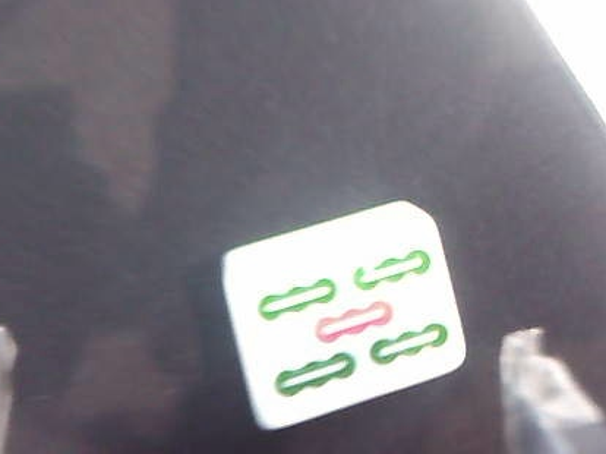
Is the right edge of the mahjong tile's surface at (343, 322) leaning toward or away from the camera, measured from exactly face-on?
away from the camera
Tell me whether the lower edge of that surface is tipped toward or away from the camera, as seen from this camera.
away from the camera
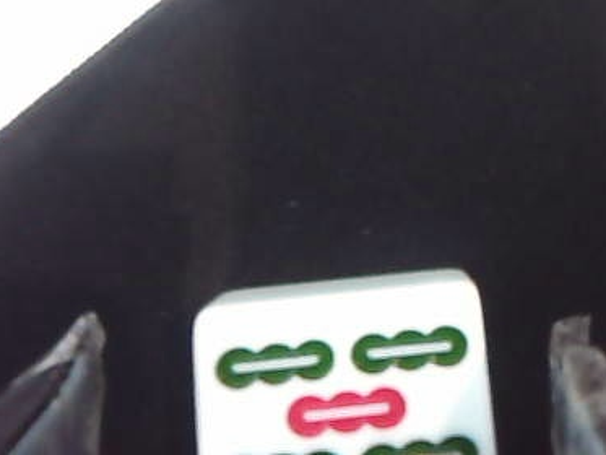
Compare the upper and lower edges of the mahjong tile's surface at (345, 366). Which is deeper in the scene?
the lower edge
